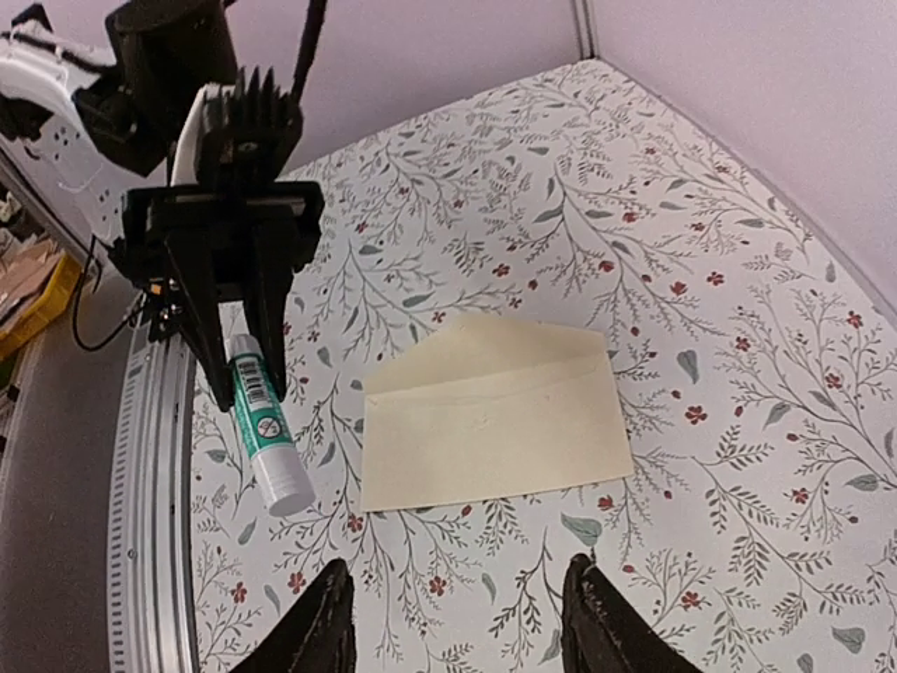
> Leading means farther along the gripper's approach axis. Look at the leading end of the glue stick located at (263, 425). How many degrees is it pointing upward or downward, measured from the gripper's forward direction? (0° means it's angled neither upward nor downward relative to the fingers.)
upward by 28°
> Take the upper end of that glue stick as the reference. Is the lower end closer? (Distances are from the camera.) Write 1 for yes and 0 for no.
1
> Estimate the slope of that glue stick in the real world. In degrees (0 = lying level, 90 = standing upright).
6°
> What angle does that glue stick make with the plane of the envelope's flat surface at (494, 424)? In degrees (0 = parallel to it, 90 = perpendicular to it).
4°
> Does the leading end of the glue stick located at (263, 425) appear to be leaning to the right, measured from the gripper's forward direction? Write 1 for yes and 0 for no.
0
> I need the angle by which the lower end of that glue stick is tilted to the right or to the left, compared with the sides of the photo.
to the right by 18°
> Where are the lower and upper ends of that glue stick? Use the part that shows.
(293, 513) and (237, 335)
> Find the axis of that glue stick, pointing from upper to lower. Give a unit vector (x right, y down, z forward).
x=0.46, y=0.71, z=-0.54
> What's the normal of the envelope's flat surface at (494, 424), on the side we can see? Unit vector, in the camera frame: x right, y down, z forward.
x=-0.28, y=-0.53, z=-0.80
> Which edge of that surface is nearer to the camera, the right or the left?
the right edge
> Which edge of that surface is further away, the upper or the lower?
the upper edge
